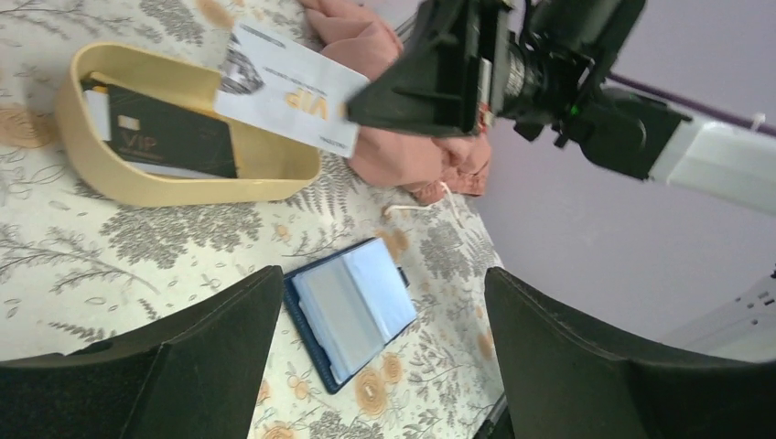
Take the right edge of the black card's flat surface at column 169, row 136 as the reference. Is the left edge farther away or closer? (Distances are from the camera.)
Closer
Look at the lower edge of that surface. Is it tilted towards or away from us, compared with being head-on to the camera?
Towards
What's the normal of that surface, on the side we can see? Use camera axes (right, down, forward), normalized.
[0.76, -0.41, -0.51]
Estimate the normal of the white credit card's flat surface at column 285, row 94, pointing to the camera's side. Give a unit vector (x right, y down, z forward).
[0.54, 0.14, -0.83]
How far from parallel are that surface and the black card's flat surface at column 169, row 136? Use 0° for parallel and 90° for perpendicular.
39 deg
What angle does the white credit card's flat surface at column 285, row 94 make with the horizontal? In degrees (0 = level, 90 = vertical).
41 deg
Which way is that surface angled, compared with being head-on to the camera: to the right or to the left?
Right
